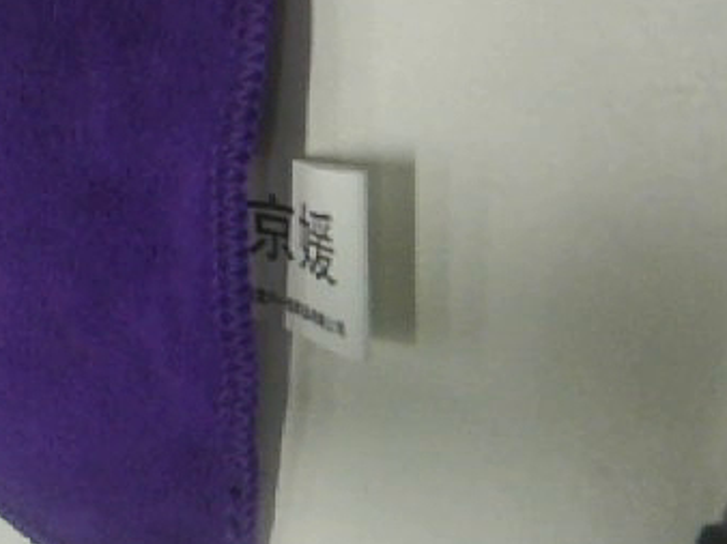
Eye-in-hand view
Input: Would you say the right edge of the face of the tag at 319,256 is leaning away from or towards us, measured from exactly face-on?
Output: Towards us
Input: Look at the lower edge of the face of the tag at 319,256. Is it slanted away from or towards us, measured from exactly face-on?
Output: Away from us
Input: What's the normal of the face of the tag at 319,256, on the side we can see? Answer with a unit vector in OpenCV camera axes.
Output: [-0.76, 0.24, -0.60]
